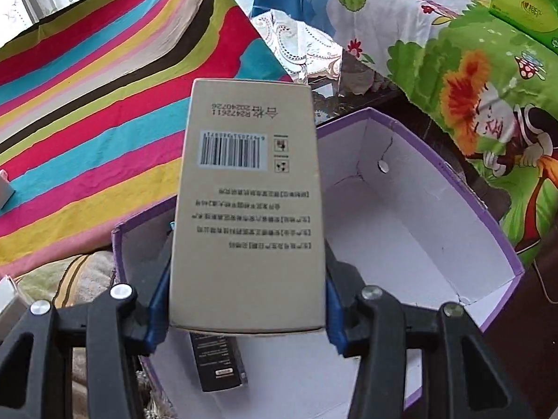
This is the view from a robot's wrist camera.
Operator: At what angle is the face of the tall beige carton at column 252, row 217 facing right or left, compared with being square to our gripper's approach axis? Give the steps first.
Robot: Normal (right, down, forward): [0.16, -0.27, -0.95]
Fingers: [-0.10, -0.41, 0.91]
Result: Right by 4 degrees
